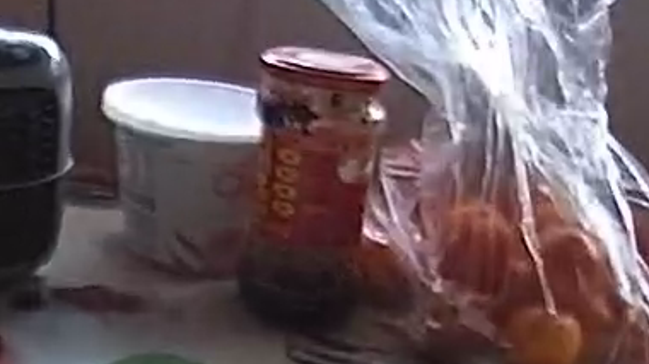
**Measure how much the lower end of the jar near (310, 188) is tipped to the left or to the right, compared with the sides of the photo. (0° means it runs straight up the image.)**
to the left by 8°

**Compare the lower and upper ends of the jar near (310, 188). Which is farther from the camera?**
the lower end

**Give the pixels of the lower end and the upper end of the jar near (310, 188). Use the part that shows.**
(289, 327) and (327, 50)

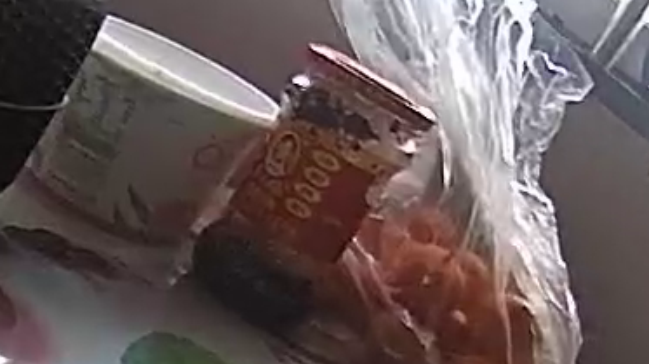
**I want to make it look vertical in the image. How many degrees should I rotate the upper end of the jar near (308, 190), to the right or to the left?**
turn it to the left by 29°

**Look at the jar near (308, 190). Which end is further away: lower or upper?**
the lower end

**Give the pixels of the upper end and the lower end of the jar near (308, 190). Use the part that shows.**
(374, 70) and (240, 311)

